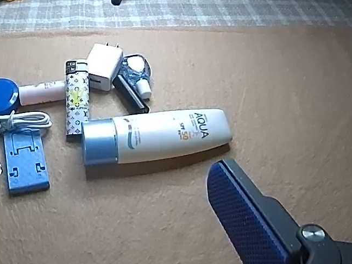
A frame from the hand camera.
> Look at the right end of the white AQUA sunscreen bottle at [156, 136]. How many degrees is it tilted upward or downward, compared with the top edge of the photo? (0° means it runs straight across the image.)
8° up
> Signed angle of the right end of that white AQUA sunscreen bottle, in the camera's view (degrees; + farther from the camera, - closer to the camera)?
17
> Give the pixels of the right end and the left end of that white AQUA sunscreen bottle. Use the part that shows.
[230, 124] and [81, 145]
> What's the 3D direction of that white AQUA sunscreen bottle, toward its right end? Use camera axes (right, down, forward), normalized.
[0.93, -0.12, 0.33]
